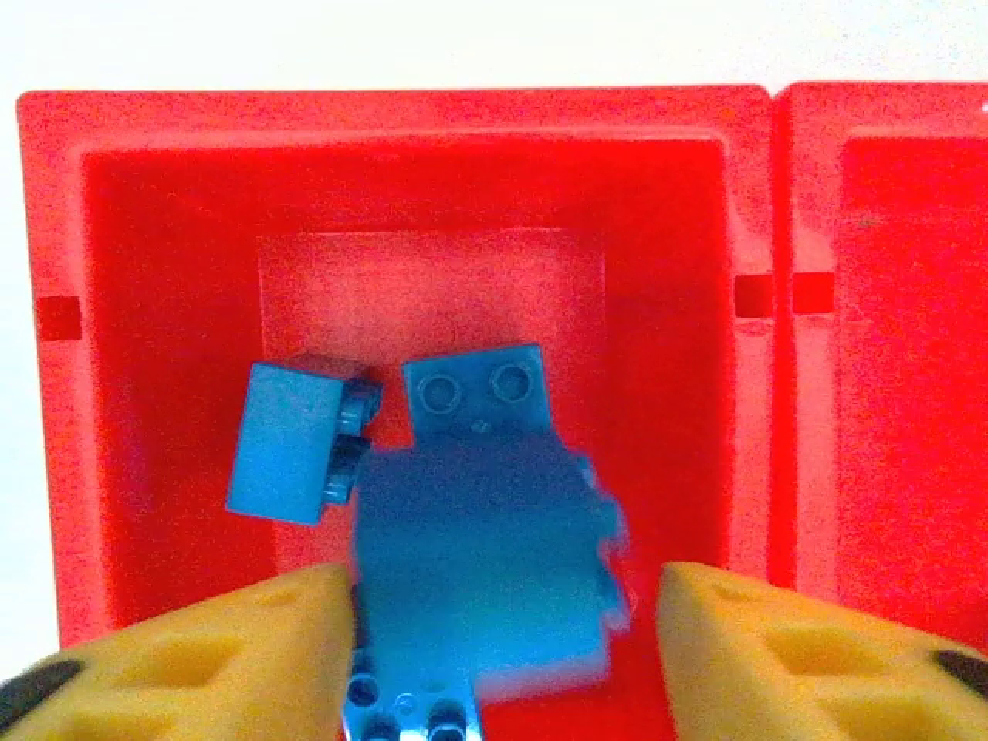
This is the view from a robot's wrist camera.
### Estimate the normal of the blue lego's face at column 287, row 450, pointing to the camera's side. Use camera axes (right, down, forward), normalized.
[0.07, 0.08, -0.99]

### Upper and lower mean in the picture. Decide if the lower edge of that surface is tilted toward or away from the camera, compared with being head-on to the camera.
away

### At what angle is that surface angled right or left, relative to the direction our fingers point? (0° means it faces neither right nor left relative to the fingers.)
5° right

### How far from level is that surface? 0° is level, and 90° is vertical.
3°

